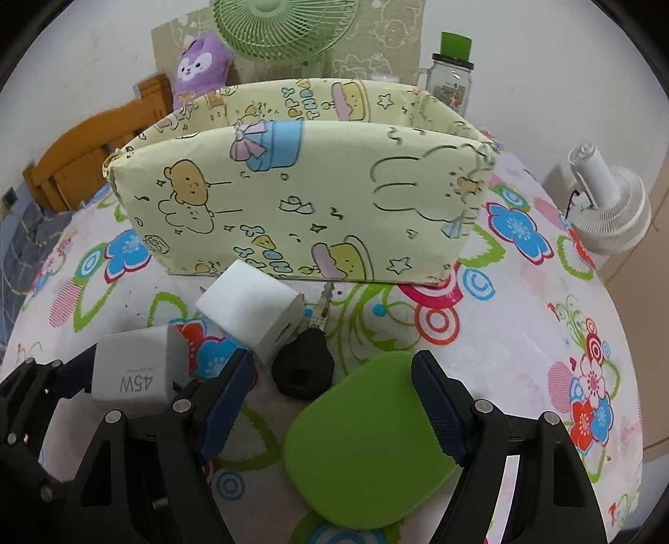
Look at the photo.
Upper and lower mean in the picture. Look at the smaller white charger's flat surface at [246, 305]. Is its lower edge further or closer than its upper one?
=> Closer.
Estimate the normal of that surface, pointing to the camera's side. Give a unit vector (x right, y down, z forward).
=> (0.01, -0.61, -0.80)
